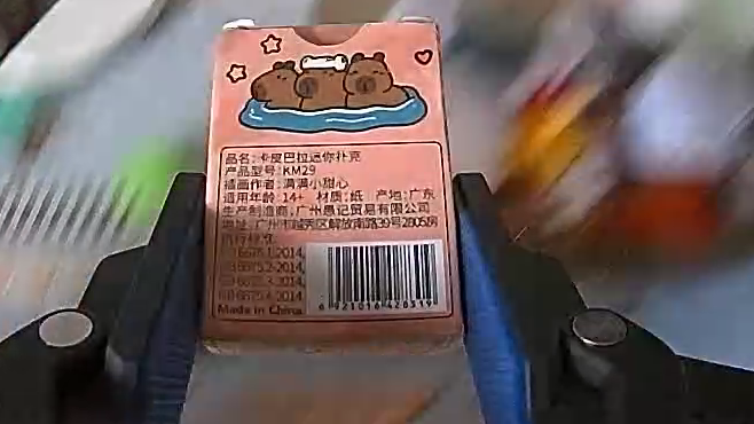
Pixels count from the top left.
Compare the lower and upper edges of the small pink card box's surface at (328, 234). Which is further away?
the upper edge
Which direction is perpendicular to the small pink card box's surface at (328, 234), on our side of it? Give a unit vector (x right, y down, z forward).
x=0.01, y=-0.38, z=-0.93
